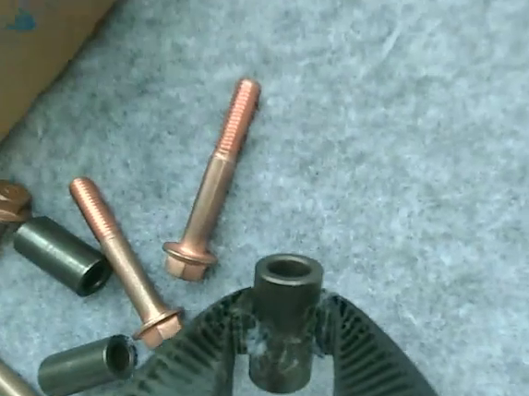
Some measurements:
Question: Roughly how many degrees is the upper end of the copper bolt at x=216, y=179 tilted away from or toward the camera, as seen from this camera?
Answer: Toward by 2°.

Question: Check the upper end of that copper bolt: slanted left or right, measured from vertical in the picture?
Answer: Right.

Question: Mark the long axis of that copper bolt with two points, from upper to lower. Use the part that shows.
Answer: x=252, y=80 and x=181, y=278

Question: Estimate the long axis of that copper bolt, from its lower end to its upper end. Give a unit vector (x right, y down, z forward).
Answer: (0.35, -0.94, -0.03)

